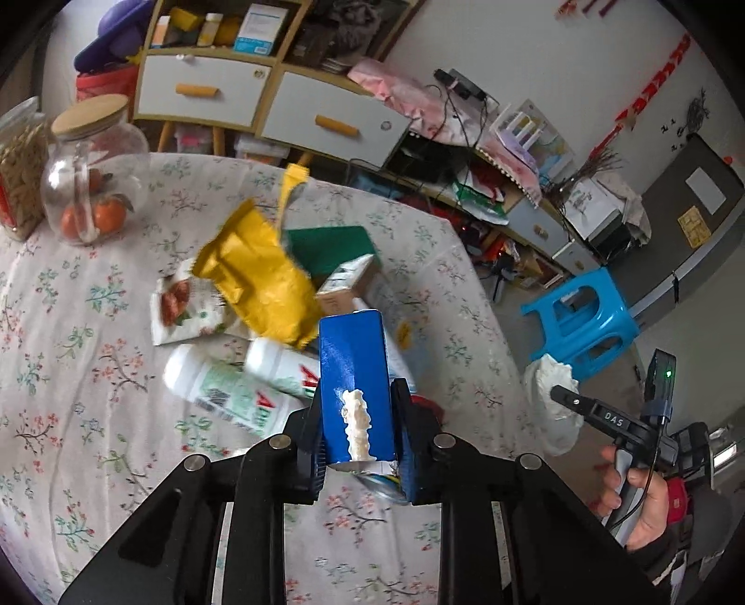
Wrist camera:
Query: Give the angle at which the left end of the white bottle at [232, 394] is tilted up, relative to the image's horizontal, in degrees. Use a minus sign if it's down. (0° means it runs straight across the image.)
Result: 28
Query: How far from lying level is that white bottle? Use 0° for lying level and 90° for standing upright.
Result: 3 deg.
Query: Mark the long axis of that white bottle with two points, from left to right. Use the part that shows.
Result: [169, 357] and [298, 426]
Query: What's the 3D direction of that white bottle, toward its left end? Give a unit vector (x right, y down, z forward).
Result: [-0.83, -0.50, -0.26]
